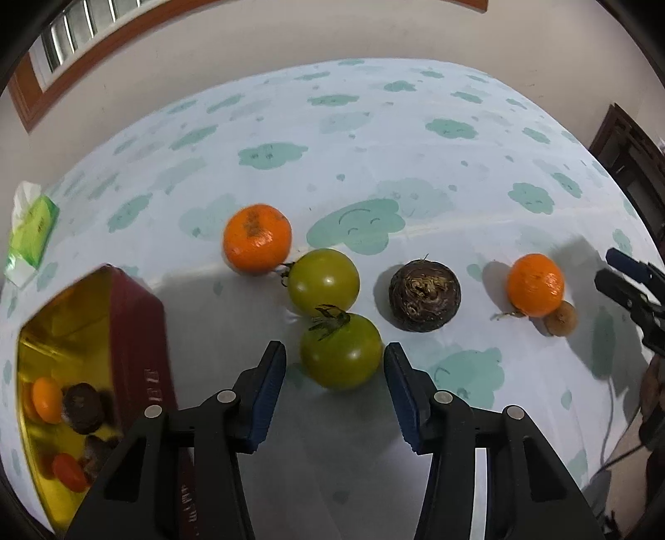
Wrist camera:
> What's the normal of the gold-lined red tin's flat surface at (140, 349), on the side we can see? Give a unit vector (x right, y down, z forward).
[0.93, -0.33, 0.14]
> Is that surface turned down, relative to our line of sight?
no
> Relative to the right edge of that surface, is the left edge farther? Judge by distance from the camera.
no
